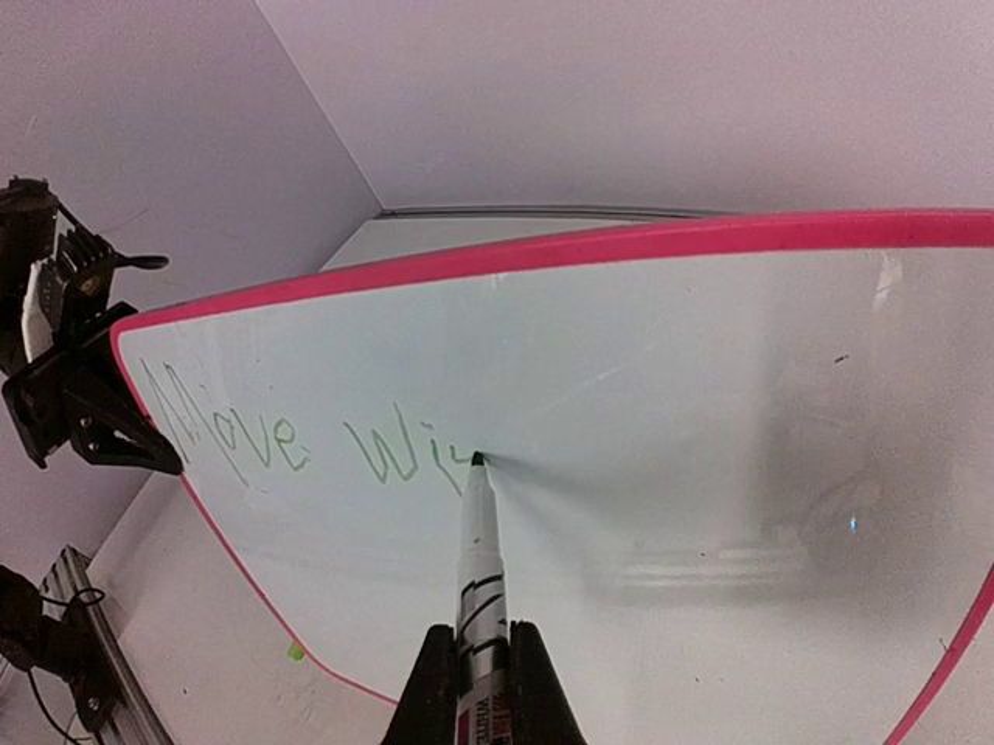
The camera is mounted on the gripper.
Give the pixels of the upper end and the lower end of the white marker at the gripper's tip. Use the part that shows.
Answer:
<479, 452> and <485, 744>
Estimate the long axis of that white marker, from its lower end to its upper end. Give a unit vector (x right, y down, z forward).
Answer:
[-0.04, -0.36, 0.93]
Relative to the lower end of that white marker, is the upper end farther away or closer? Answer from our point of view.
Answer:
farther away
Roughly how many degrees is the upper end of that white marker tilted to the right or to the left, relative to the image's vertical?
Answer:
1° left
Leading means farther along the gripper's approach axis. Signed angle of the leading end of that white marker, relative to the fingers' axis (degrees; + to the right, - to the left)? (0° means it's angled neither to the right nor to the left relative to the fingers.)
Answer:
-1
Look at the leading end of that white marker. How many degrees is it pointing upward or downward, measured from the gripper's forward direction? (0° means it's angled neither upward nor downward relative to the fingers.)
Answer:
5° down
